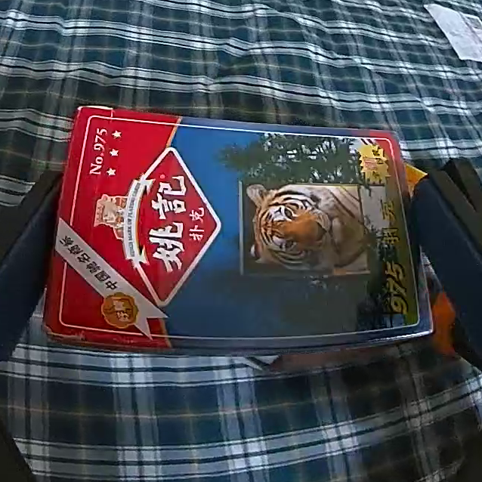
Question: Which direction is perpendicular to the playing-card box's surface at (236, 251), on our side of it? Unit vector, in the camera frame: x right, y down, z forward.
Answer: x=0.14, y=-0.27, z=-0.95

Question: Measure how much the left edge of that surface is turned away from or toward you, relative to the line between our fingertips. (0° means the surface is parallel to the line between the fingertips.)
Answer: toward by 7 degrees

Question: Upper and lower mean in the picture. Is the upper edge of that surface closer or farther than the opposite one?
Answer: farther

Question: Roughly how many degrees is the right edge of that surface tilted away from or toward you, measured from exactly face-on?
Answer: away by 8 degrees

